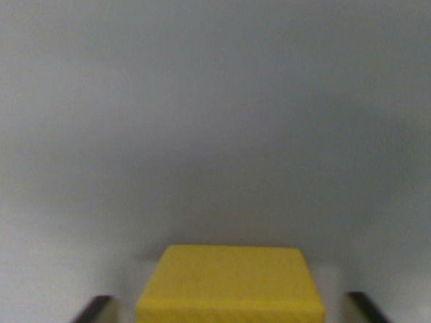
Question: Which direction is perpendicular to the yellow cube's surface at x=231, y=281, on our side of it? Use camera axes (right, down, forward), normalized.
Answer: [0.02, -0.99, -0.17]

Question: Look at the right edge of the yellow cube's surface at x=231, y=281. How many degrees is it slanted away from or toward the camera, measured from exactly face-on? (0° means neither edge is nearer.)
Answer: 3° away

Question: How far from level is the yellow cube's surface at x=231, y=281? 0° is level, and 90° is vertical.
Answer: 88°

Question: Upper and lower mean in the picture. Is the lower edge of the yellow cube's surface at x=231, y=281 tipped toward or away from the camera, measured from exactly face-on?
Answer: toward

